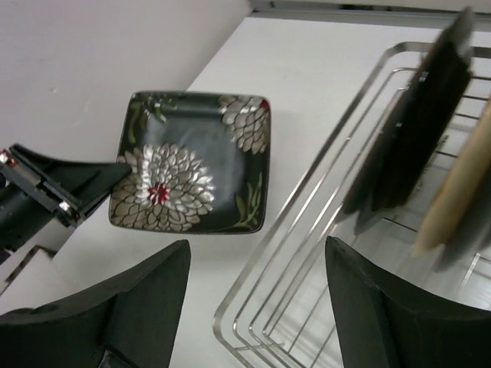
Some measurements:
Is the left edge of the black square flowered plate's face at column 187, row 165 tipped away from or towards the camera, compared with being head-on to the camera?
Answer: away
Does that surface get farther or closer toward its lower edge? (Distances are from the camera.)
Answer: closer
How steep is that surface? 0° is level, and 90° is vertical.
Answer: 25°
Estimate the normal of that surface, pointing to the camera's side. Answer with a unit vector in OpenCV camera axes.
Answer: x=-0.24, y=-0.20, z=-0.95
